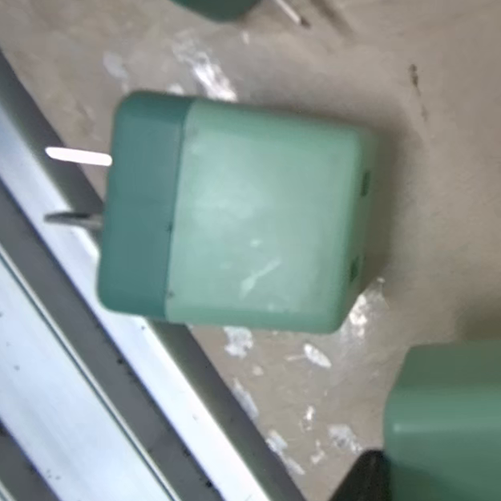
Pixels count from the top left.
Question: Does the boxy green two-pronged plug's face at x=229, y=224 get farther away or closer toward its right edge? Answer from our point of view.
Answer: Closer.

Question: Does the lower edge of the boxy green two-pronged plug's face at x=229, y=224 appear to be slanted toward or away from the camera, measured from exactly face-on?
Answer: Away.

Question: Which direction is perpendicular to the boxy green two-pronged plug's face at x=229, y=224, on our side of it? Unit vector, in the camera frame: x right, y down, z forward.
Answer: (-0.31, 0.19, -0.93)

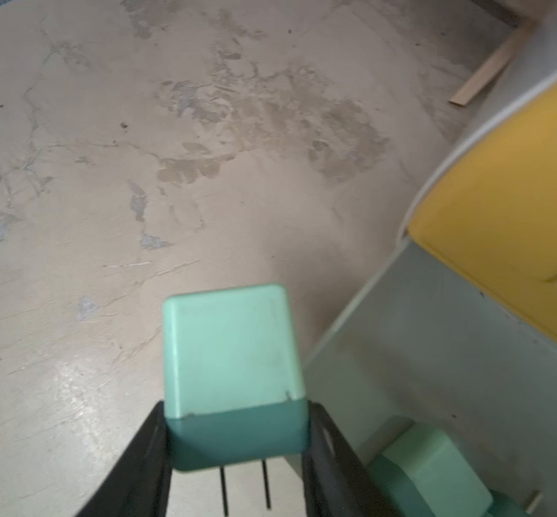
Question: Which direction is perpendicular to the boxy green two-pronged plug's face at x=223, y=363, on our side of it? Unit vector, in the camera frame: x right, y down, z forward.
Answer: (0.19, -0.32, -0.93)

